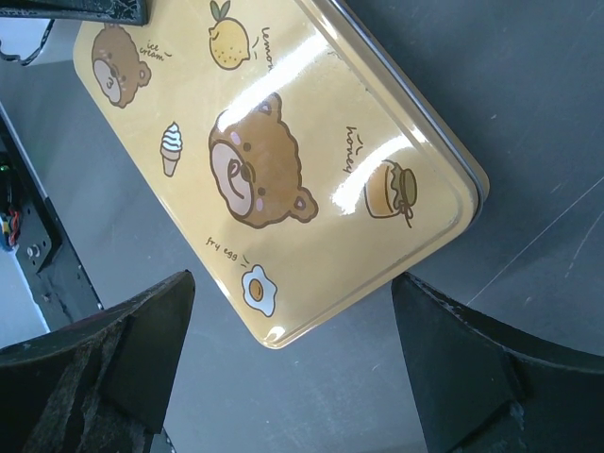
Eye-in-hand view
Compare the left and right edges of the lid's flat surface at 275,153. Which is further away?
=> left
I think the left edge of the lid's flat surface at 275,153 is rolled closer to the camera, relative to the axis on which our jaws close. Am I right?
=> no
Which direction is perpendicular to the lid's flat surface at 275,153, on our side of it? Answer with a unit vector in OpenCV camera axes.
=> [-0.50, 0.21, -0.84]
